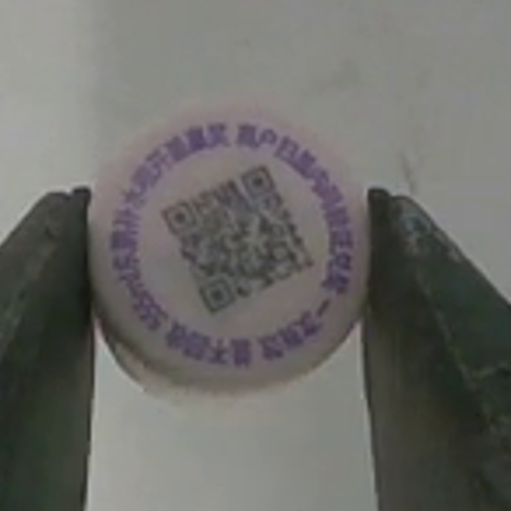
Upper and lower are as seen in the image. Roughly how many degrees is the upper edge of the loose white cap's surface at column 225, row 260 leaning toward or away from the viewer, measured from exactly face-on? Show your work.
Normal (right, down, forward): [0.07, -0.17, -0.98]
Result: Away by 10 degrees

